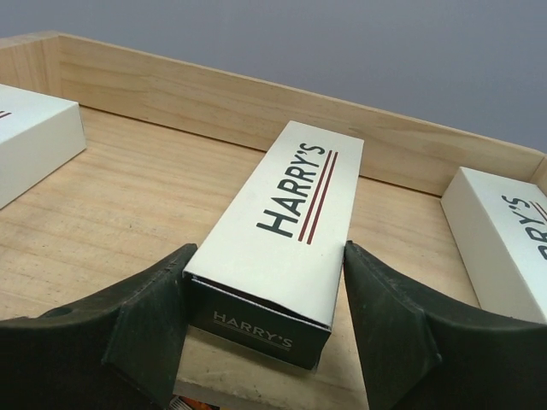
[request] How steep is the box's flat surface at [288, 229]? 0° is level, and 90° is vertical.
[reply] 2°
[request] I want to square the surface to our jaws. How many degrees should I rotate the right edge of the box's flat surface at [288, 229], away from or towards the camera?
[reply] turn it towards the camera by 10°
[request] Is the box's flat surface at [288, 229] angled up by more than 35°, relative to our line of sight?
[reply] yes
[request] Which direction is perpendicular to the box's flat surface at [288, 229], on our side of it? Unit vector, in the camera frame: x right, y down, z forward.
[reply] x=0.17, y=-0.80, z=-0.58
